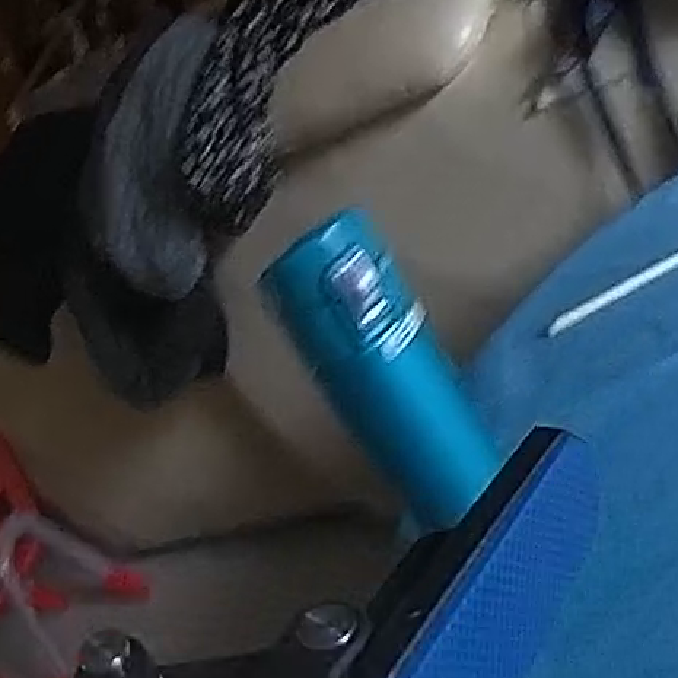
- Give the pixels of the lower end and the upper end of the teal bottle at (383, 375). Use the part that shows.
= (472, 512) and (305, 233)
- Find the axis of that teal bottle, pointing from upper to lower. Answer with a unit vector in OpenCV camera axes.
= [0.48, 0.78, 0.40]
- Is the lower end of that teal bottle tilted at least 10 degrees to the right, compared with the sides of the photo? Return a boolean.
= True
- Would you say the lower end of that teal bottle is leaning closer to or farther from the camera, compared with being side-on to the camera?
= Farther from the camera.
